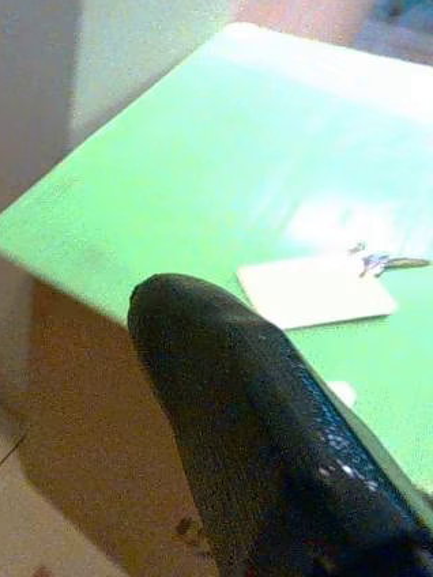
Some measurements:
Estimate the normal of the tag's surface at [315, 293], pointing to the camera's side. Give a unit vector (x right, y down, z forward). [0.21, -0.67, -0.71]
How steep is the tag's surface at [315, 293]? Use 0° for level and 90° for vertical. 1°.
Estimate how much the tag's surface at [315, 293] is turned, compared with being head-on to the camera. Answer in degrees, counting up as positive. 44
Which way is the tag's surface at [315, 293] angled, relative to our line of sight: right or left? Right.
